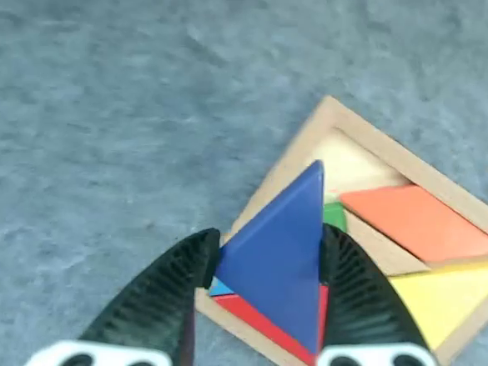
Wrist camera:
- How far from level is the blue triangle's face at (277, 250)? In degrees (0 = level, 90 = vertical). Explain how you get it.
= Normal (right, down, forward): x=-0.01, y=0.29, z=-0.96
Up: x=-0.19, y=0.20, z=-0.96
Result: 11 deg
